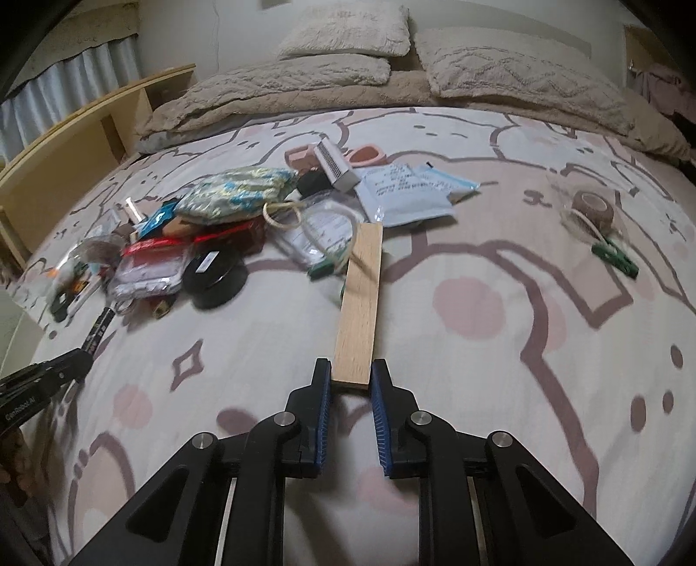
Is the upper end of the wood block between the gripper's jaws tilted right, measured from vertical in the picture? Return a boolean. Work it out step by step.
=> Ends: upper x=371, y=222; lower x=348, y=387
Result: True
